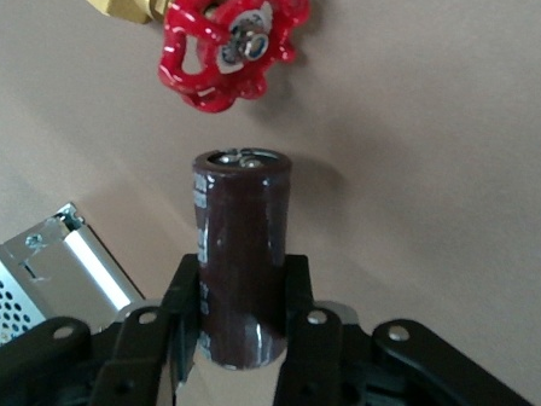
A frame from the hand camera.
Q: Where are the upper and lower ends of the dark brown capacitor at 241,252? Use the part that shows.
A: 240,148 and 243,369
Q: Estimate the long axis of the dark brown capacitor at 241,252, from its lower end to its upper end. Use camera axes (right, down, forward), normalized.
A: x=0.00, y=-0.95, z=-0.30
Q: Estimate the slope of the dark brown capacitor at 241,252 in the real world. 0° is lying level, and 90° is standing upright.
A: 8 degrees
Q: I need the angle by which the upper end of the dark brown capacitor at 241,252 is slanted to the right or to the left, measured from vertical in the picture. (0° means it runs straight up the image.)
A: 1 degree left
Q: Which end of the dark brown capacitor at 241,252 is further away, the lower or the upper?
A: lower
